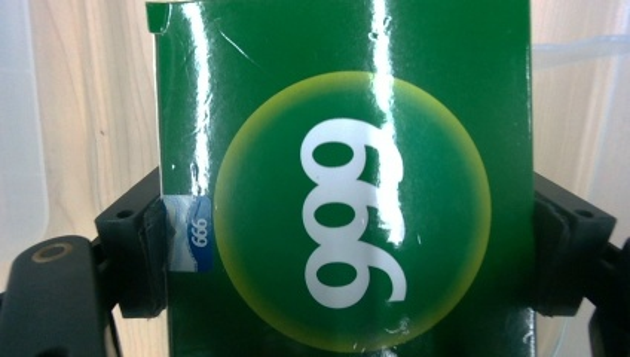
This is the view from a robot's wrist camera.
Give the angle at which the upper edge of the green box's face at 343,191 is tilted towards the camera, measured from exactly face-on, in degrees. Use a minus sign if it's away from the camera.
5

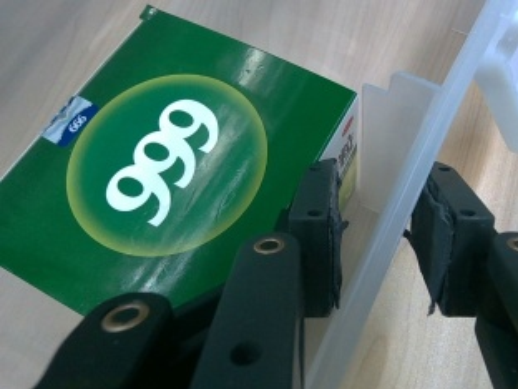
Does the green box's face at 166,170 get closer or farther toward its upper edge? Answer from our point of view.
farther

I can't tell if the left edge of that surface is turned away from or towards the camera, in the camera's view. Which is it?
away from the camera

